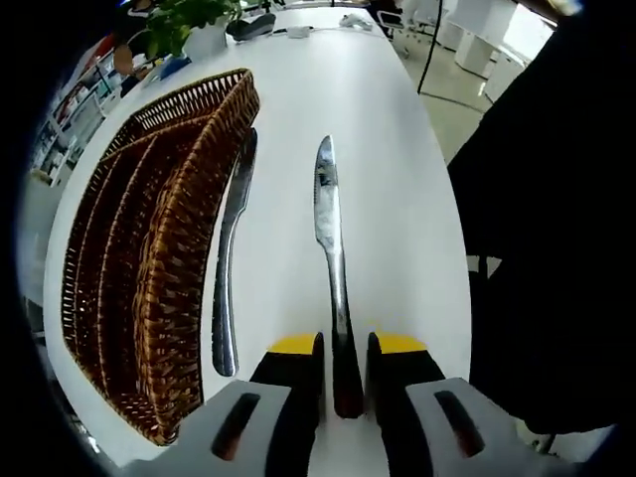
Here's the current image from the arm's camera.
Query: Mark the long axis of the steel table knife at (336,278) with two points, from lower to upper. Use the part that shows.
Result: (352,418) and (321,137)
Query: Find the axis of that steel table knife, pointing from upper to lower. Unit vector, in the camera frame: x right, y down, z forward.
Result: (0.08, 0.92, -0.38)
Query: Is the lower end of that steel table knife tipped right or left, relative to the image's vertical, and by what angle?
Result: Right by 6°
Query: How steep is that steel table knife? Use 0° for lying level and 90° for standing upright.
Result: 1°
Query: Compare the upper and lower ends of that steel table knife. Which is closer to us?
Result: Lower
